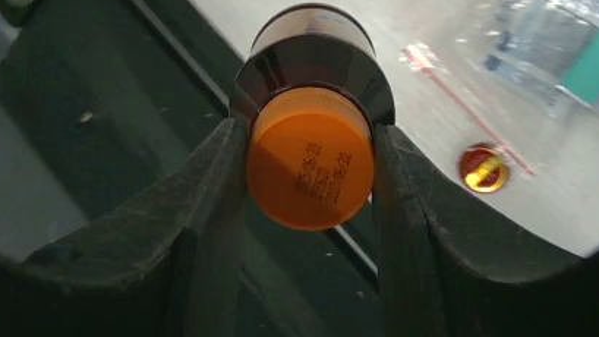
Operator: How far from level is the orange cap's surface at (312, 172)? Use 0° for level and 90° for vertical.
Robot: 24 degrees
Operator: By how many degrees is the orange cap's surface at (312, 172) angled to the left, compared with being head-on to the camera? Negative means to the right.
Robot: 1
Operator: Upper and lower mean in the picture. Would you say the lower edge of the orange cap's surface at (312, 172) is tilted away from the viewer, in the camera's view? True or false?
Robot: true
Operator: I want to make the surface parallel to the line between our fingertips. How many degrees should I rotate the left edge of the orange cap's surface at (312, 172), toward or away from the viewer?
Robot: 0 degrees
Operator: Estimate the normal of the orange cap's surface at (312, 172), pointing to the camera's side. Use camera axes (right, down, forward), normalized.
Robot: [-0.04, 0.36, -0.93]
